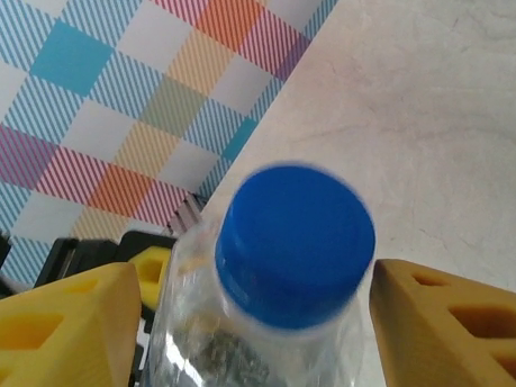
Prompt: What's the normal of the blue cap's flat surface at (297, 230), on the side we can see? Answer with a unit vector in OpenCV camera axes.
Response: (0.08, -0.50, -0.86)

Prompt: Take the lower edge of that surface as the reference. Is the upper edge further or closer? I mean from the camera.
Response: further

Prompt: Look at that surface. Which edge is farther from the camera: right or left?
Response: right

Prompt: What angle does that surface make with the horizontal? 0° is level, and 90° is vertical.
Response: 51°

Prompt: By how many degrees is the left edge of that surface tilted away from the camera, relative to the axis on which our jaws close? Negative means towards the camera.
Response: -4

